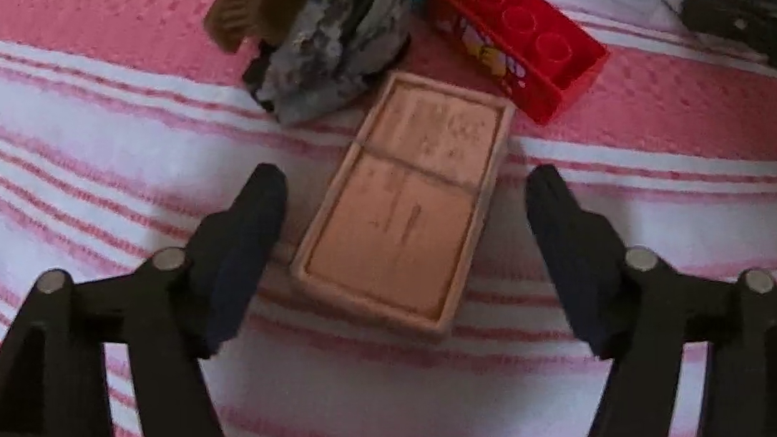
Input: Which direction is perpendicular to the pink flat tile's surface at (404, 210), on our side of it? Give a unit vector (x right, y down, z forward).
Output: x=0.02, y=-0.35, z=-0.94
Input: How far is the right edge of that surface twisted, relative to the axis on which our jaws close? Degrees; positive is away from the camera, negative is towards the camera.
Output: 2
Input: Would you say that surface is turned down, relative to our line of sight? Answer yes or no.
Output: no
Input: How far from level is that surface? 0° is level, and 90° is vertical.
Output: 1 degree
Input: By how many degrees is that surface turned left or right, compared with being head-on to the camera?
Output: right by 3 degrees
